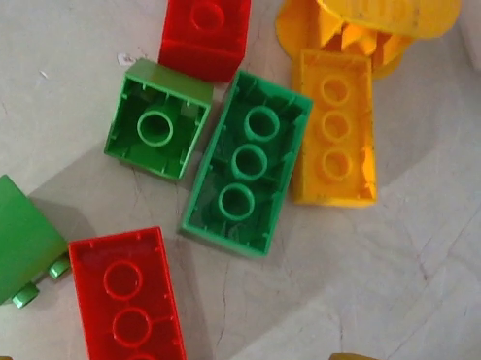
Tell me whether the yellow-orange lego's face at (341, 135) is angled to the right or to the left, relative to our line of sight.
to the right

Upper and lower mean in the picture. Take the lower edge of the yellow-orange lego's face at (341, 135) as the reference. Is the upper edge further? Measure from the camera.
yes

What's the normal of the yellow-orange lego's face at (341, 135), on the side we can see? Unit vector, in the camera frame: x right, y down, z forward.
[0.27, -0.27, -0.93]

